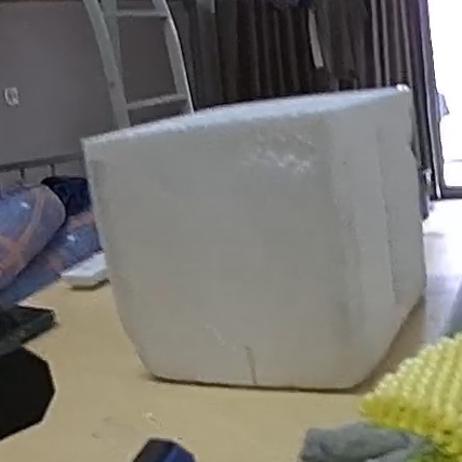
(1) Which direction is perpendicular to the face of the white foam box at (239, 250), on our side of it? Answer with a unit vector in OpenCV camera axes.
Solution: [-0.47, 0.27, -0.84]
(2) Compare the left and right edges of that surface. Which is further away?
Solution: left
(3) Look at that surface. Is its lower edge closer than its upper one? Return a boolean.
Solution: false
